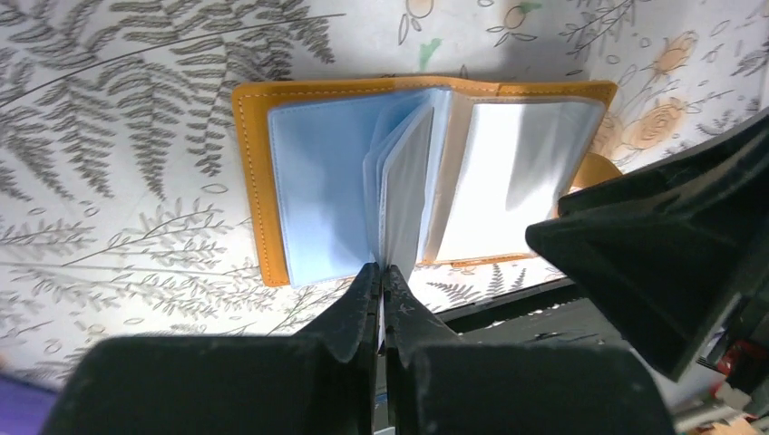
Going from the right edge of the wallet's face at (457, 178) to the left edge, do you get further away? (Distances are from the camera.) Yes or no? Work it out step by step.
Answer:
Normal (right, down, forward): [0.22, 0.60, -0.77]
Result: no
